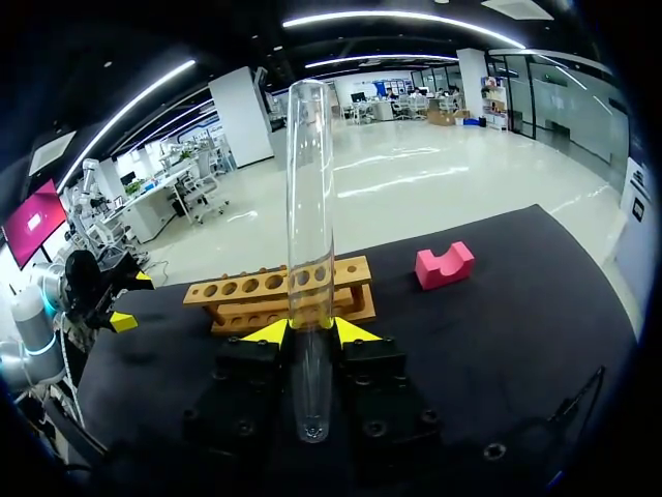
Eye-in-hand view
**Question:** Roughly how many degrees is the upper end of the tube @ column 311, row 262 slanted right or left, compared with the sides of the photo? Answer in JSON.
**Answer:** {"direction": "none", "degrees": 0}

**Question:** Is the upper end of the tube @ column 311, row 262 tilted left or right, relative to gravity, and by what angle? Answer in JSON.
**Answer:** {"direction": "right", "degrees": 23}

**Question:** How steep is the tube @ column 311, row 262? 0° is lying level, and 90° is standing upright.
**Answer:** 53°

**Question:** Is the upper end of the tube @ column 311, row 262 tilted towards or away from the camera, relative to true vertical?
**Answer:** away

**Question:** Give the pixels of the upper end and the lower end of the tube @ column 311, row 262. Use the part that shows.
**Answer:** column 311, row 80 and column 314, row 442

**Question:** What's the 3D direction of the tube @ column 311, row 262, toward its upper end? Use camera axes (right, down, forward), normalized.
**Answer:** [0.00, -1.00, -0.06]

